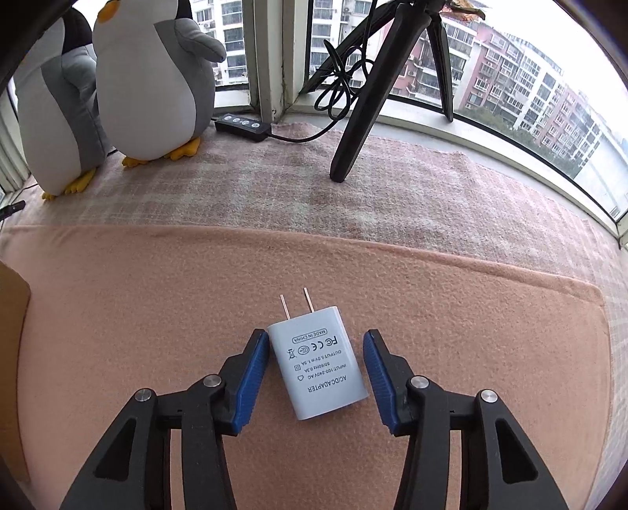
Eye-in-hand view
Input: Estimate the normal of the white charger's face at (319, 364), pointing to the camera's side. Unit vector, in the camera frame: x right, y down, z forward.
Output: [0.06, -0.49, -0.87]
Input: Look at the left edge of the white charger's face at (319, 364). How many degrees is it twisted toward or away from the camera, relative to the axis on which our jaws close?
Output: Toward by 3°.
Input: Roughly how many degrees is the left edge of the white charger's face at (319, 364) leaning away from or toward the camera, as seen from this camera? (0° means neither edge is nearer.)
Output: Toward by 5°.
